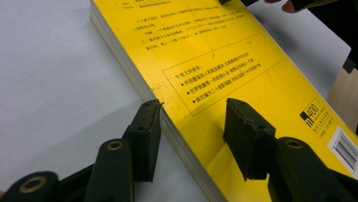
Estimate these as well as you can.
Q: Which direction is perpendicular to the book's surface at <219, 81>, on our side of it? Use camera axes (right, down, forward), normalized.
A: [0.37, -0.43, -0.82]
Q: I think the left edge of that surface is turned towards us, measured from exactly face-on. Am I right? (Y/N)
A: Y
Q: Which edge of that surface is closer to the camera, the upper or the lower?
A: Lower.
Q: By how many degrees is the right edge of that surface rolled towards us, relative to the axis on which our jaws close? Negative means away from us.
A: -22
